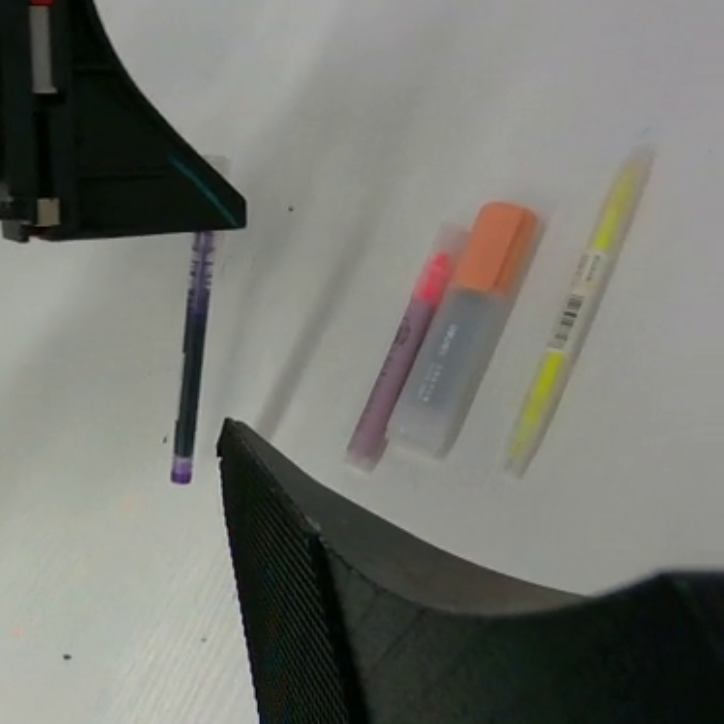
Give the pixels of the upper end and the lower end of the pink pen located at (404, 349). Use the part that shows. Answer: (455, 227) and (356, 466)
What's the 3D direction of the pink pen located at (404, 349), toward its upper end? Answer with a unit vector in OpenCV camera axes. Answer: [0.37, -0.90, 0.25]
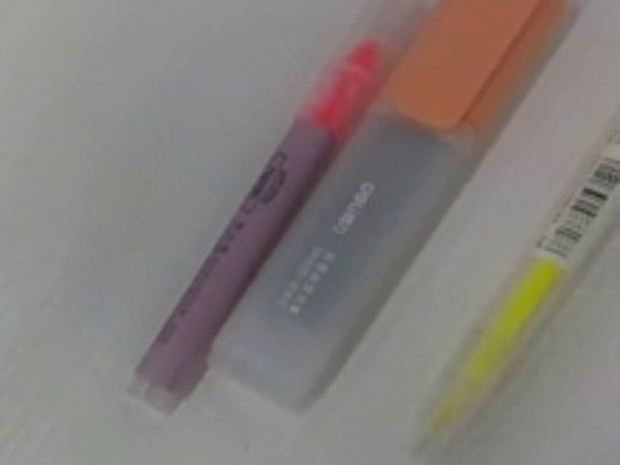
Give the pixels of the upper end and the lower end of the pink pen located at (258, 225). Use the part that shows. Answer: (379, 38) and (146, 397)
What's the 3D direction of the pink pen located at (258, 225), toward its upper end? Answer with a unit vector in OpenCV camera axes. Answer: [0.49, -0.85, 0.22]
